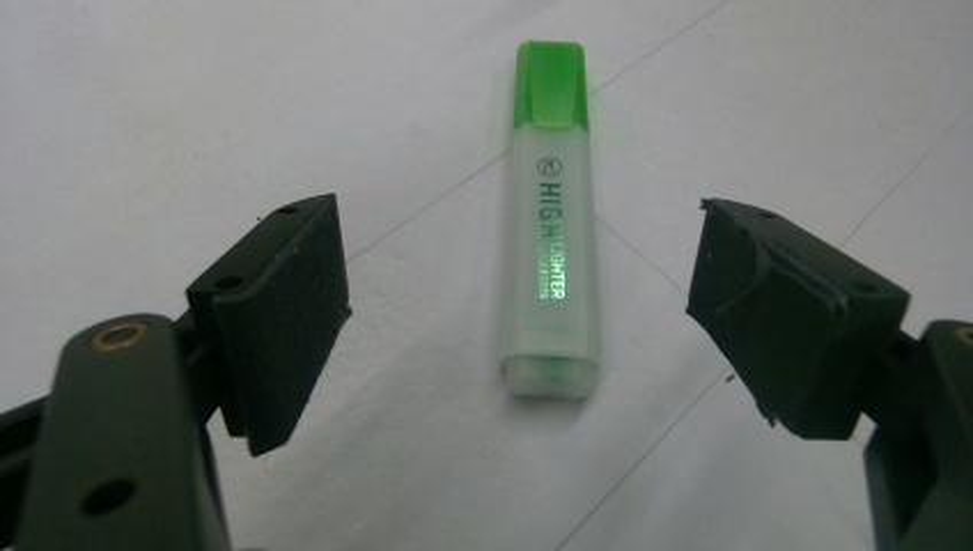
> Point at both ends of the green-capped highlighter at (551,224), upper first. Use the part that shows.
(554,41) and (548,396)
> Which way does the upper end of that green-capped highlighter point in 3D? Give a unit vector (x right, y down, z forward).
(0.07, -0.89, 0.45)
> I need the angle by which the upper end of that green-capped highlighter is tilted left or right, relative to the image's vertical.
right by 1°
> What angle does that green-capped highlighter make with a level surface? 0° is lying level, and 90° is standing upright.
1°
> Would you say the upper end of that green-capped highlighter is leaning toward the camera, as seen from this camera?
no
